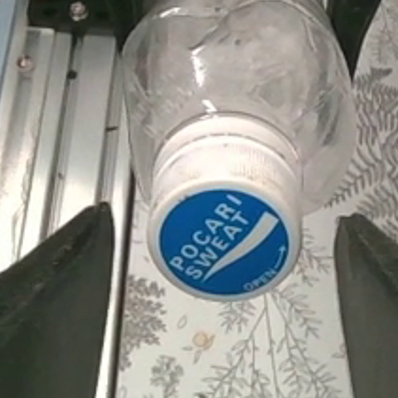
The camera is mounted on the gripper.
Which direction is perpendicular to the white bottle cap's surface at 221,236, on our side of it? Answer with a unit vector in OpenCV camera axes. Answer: (-0.03, 0.52, -0.86)
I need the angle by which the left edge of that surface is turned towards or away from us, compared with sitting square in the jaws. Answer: 1 degree towards us.
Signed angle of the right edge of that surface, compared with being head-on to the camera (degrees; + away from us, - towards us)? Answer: 0
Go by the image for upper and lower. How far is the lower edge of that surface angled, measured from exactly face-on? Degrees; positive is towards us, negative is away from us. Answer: -34
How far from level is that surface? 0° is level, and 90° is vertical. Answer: 54 degrees.
